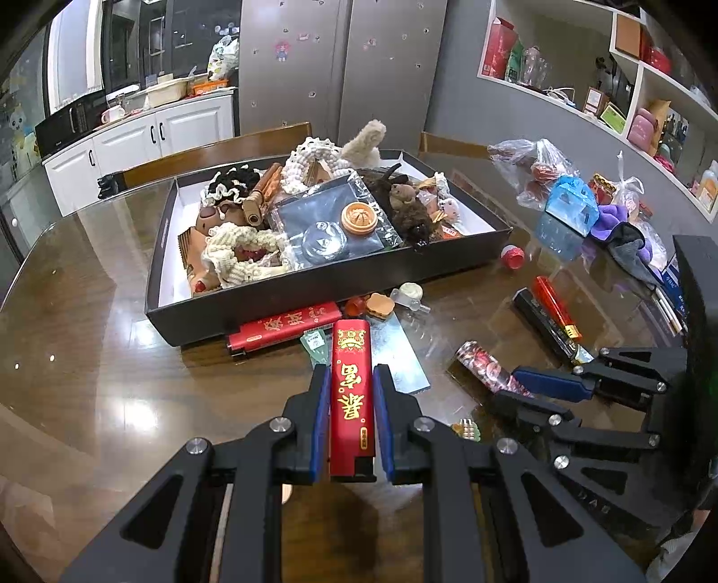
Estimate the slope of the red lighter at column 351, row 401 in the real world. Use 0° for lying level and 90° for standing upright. 4°
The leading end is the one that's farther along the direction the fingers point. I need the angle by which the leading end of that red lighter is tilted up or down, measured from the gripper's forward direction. up by 38°
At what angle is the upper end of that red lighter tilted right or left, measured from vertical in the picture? 0°
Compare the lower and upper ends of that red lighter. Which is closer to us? lower
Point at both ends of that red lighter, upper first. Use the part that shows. column 351, row 319 and column 352, row 482
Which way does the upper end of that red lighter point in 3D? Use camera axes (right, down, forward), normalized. (-0.02, -0.78, 0.62)
